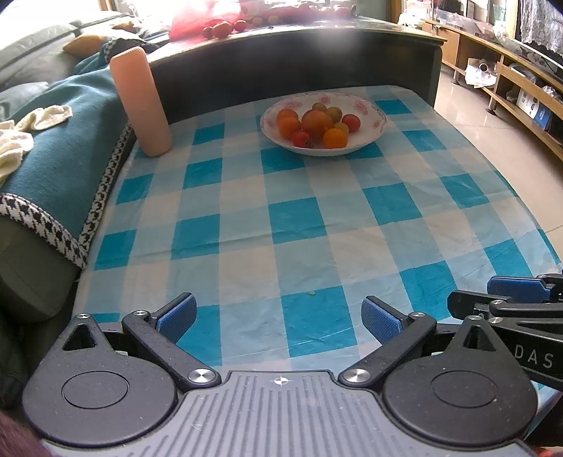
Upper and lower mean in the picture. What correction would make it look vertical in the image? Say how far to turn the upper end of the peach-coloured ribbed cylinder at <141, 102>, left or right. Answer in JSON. {"turn": "right", "degrees": 20}
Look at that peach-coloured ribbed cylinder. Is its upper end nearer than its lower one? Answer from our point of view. Yes
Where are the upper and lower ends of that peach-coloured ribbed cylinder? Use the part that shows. <124, 51> and <161, 154>
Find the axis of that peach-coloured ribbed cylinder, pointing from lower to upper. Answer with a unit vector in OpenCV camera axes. (-0.06, -0.63, -0.78)
